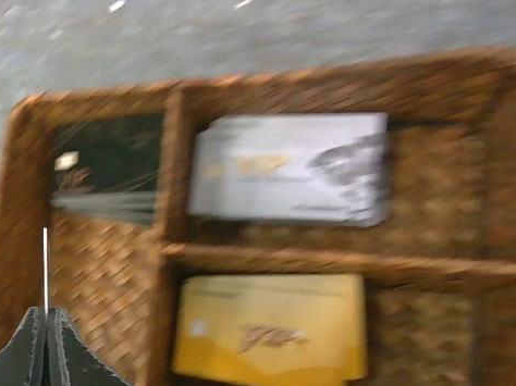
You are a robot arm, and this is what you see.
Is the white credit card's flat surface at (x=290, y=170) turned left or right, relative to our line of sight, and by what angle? 0°.
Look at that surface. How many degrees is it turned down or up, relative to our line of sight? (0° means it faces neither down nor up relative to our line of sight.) Up by 19°.
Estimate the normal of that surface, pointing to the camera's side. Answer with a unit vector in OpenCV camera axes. (-0.04, -0.29, -0.96)
